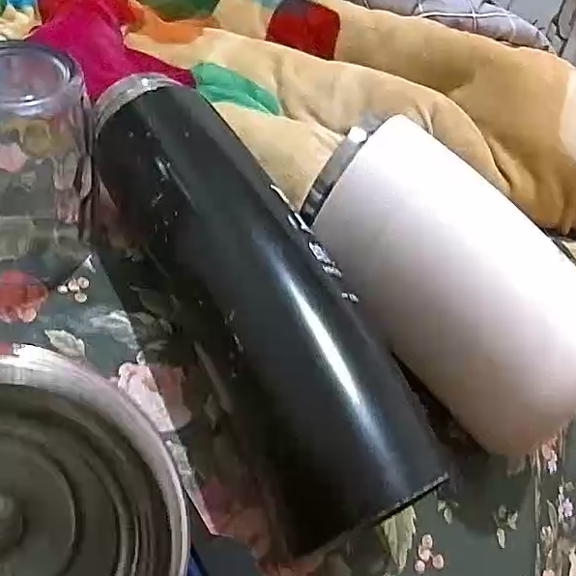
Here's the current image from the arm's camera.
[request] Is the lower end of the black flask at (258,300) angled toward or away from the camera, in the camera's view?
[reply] toward
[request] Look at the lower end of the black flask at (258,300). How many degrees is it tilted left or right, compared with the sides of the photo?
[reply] right by 31 degrees
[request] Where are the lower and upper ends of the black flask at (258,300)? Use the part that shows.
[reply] (375,527) and (112,88)
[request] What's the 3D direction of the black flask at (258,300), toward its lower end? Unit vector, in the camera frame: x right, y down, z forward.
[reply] [0.50, 0.75, -0.43]
